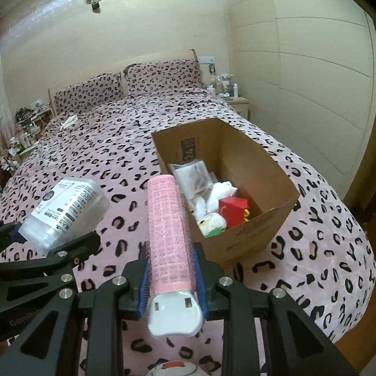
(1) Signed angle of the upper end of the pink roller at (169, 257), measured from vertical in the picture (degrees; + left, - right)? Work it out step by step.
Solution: Ends: upper (163, 175); lower (176, 337)
Result: 5
